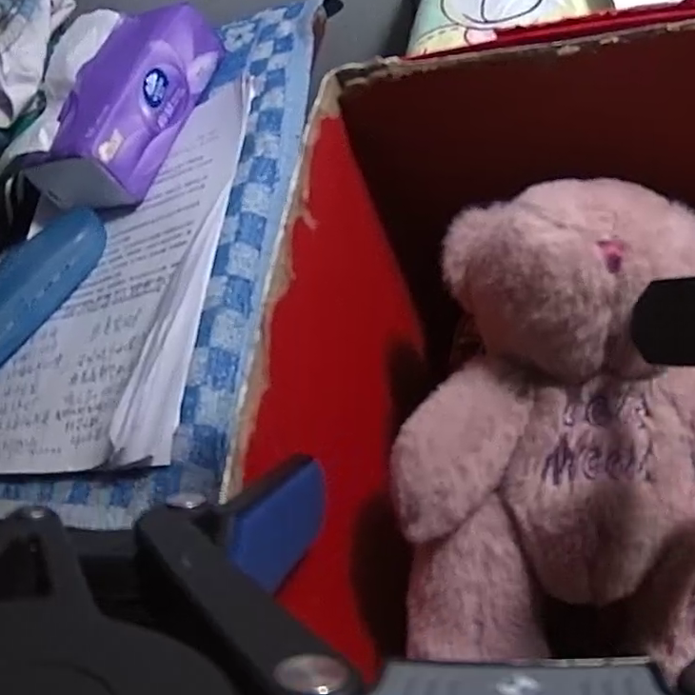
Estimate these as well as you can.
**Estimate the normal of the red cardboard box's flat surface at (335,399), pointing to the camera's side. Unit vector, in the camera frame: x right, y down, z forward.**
x=0.89, y=-0.11, z=-0.45

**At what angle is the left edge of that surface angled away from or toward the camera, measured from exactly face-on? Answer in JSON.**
{"direction": "toward", "degrees": 62}

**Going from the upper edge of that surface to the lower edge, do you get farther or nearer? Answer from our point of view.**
nearer

